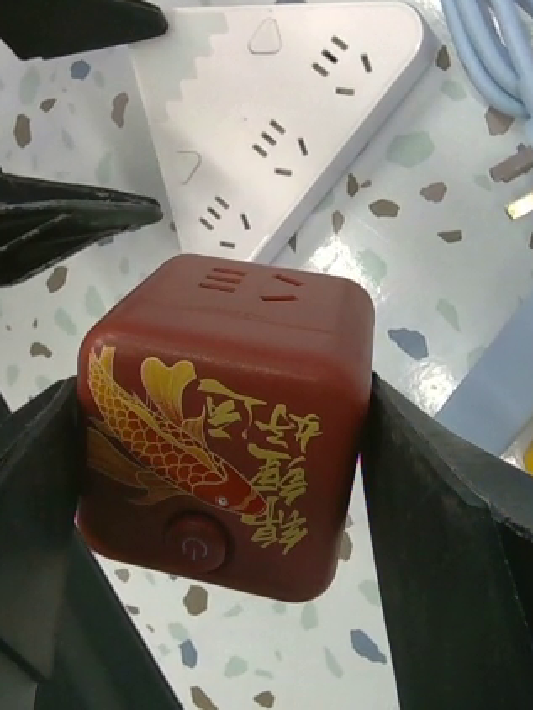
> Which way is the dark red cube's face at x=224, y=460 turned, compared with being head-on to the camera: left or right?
Left.
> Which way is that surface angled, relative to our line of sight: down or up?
Down.
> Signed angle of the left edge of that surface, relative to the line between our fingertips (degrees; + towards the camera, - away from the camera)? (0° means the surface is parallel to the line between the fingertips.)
-12
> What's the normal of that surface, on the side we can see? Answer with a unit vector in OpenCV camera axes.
x=-0.16, y=0.38, z=-0.91
